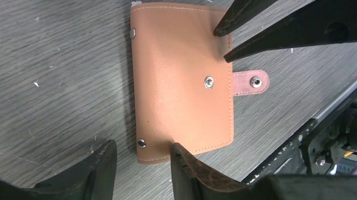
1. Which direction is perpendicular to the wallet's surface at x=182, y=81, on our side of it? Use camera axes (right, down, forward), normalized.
[0.51, 0.07, -0.86]
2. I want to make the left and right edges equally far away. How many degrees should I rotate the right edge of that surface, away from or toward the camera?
Turn it 32 deg toward the camera.
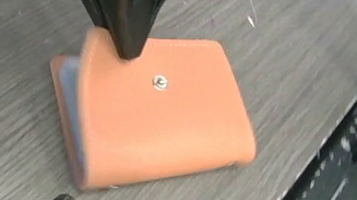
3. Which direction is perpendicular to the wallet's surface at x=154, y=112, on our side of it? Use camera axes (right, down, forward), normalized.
[0.50, -0.41, -0.76]
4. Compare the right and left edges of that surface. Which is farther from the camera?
Right.
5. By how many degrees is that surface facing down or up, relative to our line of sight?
26 deg up.
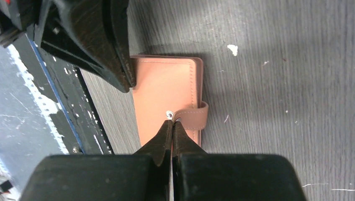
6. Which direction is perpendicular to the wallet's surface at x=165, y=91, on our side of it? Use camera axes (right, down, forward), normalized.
[-0.45, 0.38, -0.81]
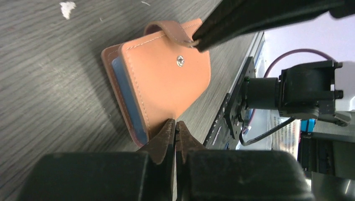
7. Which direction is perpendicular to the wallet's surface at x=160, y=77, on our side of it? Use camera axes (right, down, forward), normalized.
[0.83, 0.07, -0.56]
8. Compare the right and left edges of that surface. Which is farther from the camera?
Right.
